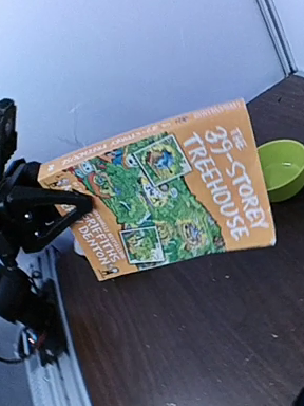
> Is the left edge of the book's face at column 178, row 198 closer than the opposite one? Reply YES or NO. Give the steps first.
Normal (right, down, forward): x=-0.22, y=0.40, z=-0.89
Result: NO
